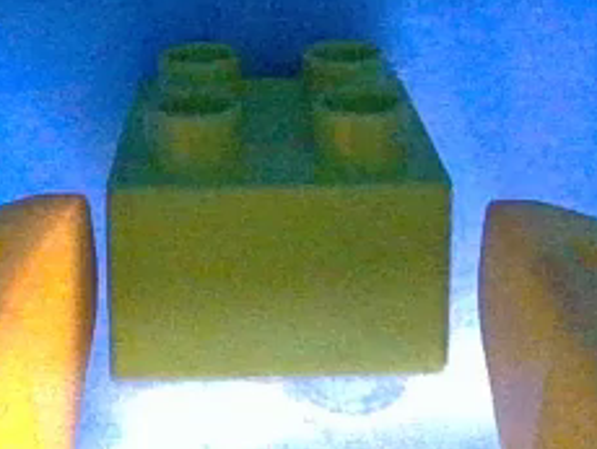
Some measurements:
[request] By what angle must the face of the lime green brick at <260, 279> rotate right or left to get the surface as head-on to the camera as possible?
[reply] turn it 1° left
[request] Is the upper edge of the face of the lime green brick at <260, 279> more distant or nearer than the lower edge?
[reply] nearer
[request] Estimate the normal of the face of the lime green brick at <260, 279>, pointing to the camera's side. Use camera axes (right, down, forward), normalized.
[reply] x=0.05, y=0.39, z=-0.92
